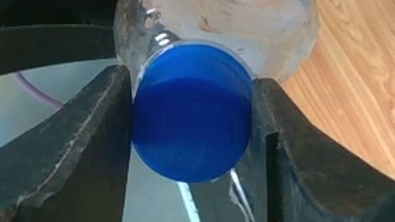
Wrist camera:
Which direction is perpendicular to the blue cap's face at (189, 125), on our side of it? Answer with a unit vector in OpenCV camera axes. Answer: x=-0.06, y=0.33, z=-0.94
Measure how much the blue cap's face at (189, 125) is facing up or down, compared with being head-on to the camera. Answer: 20° down
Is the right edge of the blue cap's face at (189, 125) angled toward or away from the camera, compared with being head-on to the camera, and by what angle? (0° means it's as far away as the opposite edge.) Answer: 4° toward
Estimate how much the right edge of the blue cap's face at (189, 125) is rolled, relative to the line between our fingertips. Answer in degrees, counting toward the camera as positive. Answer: 1
